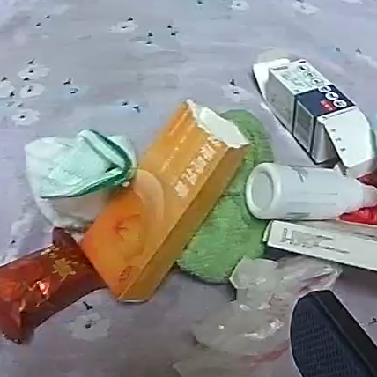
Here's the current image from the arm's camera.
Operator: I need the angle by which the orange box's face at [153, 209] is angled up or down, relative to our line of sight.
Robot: Up by 14 deg.
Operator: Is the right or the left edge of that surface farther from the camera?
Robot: Left.
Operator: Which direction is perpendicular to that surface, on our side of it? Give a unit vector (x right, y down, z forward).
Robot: (-0.60, -0.20, -0.77)
